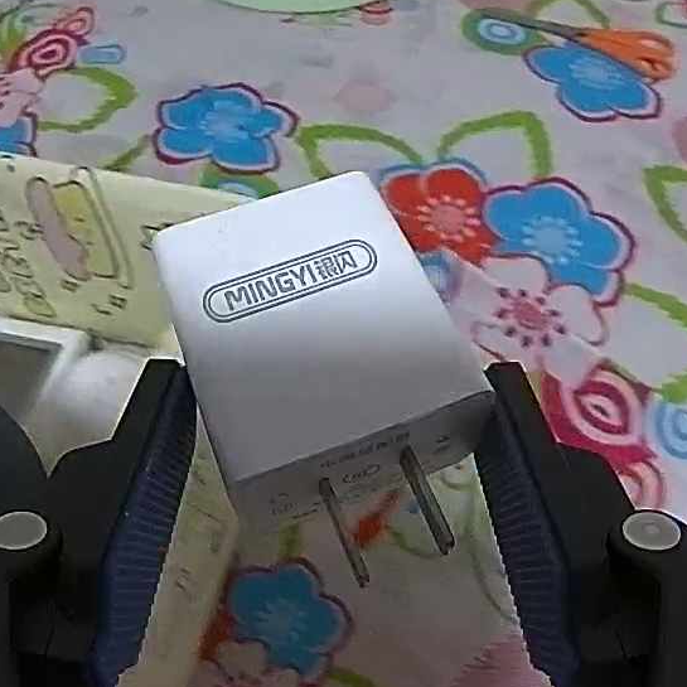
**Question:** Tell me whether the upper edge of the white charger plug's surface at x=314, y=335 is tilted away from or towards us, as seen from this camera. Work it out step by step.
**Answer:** Normal (right, down, forward): (-0.01, -0.47, -0.88)
Result: Away from us.

